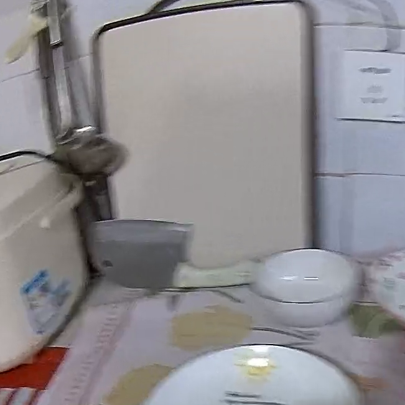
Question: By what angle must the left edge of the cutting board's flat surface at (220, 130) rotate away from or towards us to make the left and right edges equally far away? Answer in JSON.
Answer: {"turn": "towards", "degrees": 14}

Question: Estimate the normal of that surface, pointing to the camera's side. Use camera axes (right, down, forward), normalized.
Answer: x=-0.27, y=0.25, z=-0.93

